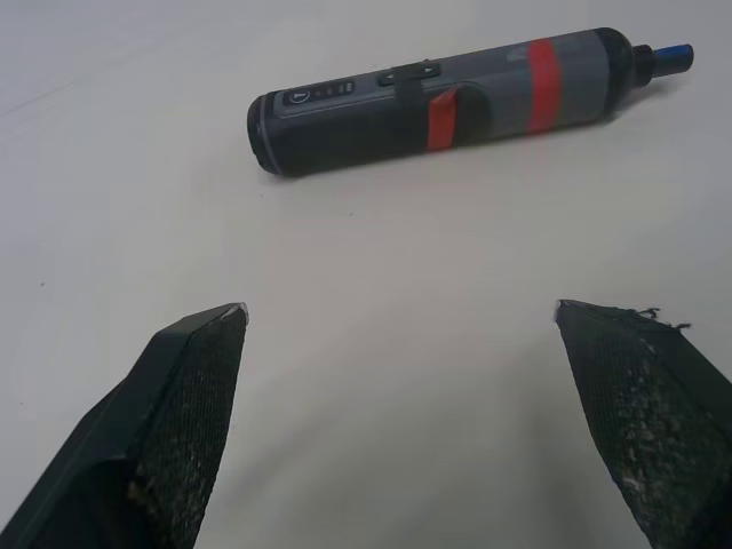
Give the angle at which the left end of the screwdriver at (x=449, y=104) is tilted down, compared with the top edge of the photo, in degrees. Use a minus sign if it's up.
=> 12
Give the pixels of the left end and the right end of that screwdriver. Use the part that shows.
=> (x=251, y=145) and (x=693, y=55)
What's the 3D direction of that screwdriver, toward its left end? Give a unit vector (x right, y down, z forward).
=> x=-0.98, y=0.15, z=0.16
